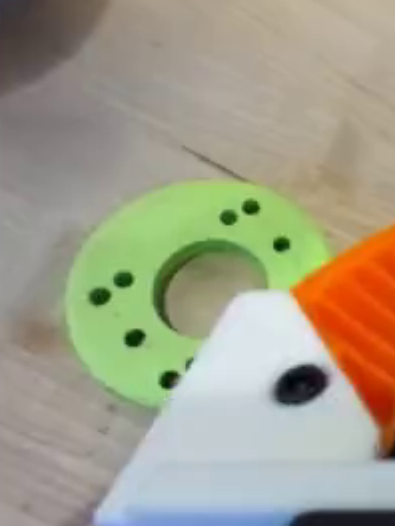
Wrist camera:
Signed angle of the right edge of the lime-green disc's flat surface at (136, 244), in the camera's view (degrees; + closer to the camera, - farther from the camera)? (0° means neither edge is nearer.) 7
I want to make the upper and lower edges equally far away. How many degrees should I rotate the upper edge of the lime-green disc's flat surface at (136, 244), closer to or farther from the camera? Turn it closer to the camera by 15 degrees.
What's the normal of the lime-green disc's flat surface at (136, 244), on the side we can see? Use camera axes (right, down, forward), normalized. (-0.07, -0.24, -0.97)
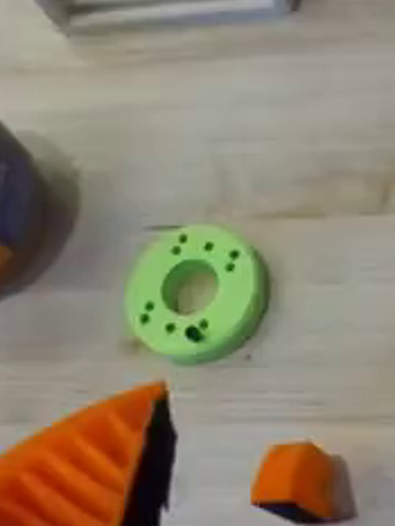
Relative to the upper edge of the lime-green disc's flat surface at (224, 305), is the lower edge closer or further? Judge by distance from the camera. Closer.
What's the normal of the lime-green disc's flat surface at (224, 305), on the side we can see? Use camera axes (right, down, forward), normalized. (-0.39, -0.40, -0.83)
